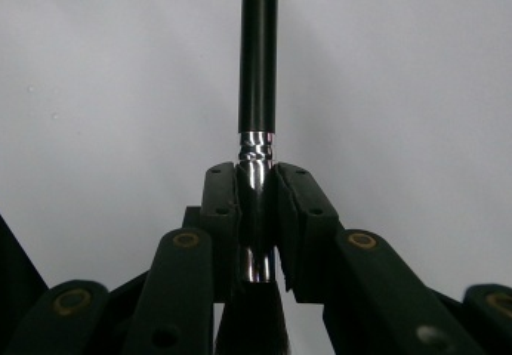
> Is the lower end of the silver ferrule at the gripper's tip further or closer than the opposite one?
Further.
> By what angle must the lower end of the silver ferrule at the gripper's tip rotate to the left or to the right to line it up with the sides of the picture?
Turn it to the left by 1°.
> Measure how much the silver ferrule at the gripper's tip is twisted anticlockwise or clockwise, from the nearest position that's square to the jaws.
Anticlockwise by 2°.
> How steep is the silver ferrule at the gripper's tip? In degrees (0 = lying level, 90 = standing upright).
7°.
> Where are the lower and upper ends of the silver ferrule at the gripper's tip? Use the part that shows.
column 257, row 282 and column 254, row 132
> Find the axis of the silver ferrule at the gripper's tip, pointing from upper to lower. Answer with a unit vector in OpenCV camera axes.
x=0.02, y=1.00, z=0.07
